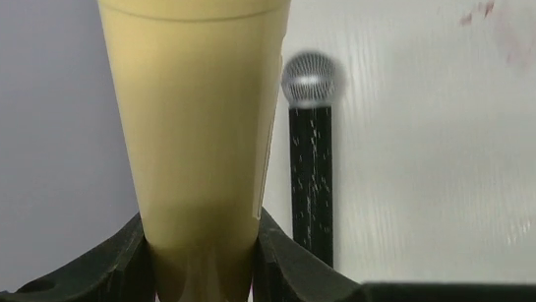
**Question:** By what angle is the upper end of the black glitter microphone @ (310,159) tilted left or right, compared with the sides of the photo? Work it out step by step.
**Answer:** Ends: upper (306,52); lower (313,265)
Result: Left by 2°.

